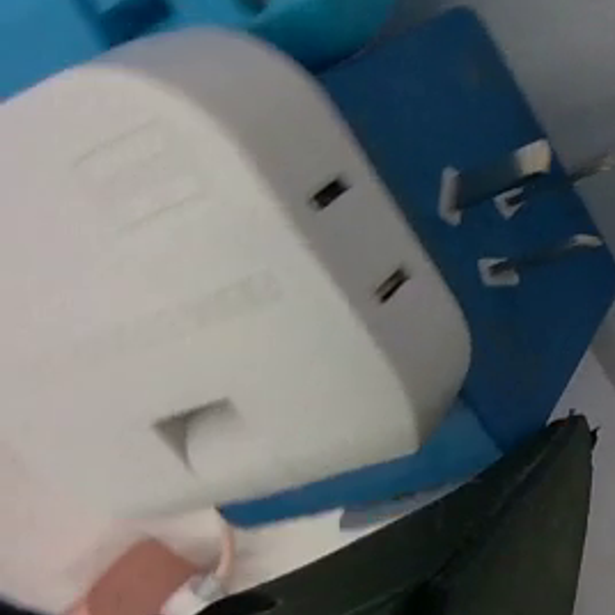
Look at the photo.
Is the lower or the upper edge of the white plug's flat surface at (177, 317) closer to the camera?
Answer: the upper edge
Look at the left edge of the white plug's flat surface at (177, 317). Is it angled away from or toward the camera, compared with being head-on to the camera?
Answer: away from the camera
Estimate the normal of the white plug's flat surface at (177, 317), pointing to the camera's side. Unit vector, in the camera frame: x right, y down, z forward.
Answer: [-0.52, 0.45, -0.72]
